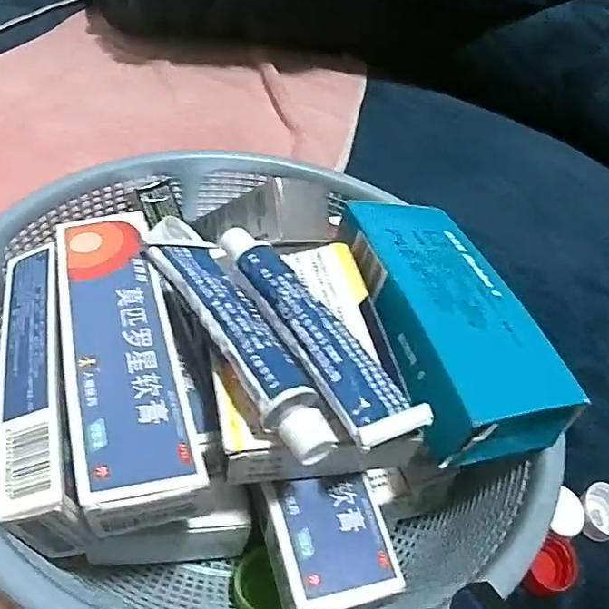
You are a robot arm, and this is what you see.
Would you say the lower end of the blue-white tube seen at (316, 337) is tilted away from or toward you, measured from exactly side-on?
toward me
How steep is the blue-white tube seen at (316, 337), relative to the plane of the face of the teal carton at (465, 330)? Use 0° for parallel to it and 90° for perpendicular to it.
5 degrees
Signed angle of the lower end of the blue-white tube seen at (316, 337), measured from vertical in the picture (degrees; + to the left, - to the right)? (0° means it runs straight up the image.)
-38
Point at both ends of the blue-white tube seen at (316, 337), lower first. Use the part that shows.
(400, 447) and (228, 229)
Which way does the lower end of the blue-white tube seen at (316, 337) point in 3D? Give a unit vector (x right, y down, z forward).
x=0.55, y=0.67, z=-0.50
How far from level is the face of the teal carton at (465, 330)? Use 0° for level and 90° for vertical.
3 degrees
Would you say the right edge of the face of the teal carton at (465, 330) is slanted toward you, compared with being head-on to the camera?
no
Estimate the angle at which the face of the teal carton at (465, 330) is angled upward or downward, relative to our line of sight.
49 degrees upward
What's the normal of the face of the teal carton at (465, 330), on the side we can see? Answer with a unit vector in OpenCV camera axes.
x=0.13, y=-0.74, z=-0.66
